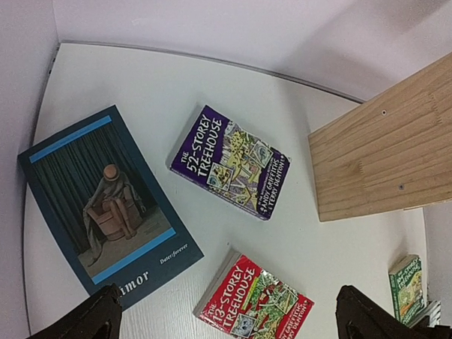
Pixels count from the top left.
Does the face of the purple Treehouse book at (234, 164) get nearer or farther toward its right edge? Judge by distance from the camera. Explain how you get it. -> Normal (right, down, forward): (0.37, -0.23, -0.90)
Result: Farther
